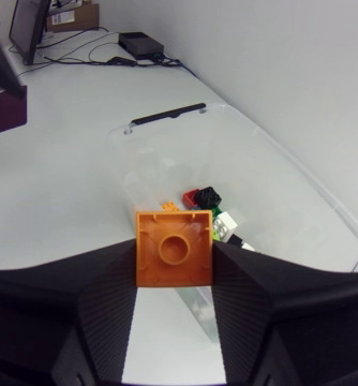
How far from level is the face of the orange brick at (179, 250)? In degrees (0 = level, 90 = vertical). 29°
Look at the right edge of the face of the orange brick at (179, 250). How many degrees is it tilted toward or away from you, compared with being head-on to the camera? 0°
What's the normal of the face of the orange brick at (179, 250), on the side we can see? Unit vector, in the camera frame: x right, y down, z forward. x=0.00, y=-0.20, z=-0.98
